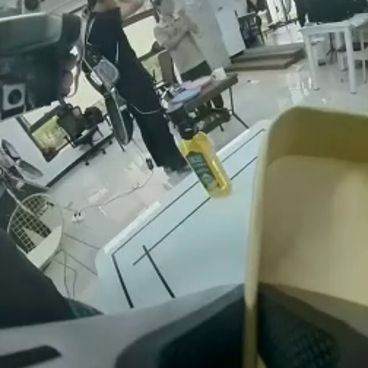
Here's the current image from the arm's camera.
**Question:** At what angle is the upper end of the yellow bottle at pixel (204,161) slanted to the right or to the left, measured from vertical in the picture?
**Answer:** to the left by 31 degrees

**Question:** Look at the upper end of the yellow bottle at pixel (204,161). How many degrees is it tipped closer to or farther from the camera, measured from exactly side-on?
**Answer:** closer to the camera by 28 degrees

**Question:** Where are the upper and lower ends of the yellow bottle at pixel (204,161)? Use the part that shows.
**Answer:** (183,125) and (225,196)

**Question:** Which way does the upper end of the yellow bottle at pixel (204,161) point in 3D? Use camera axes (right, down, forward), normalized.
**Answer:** (-0.51, -0.71, -0.48)

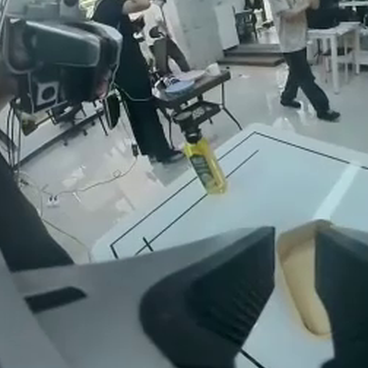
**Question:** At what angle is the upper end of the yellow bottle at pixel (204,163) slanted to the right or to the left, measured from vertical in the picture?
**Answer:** to the left by 27 degrees

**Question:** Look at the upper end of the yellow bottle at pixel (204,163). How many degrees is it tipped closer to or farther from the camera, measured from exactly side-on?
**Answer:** closer to the camera by 32 degrees

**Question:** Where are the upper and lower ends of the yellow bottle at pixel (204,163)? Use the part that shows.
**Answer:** (188,131) and (220,193)

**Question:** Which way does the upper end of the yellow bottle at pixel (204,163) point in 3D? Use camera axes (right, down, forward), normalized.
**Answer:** (-0.44, -0.71, -0.55)

